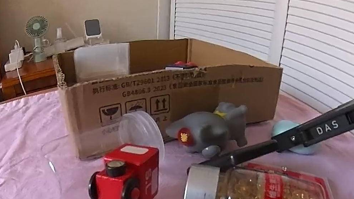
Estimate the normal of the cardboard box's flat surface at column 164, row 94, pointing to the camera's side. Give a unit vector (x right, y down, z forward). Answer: x=0.45, y=0.32, z=-0.84
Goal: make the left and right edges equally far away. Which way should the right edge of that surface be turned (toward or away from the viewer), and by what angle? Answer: turn it 25 degrees toward the viewer
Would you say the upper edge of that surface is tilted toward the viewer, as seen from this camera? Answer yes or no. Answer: yes
